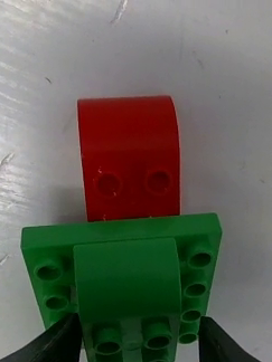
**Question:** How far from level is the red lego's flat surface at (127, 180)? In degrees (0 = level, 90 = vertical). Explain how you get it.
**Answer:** Normal (right, down, forward): x=0.02, y=0.31, z=-0.95
Up: x=0.09, y=0.26, z=-0.96
Result: 5°

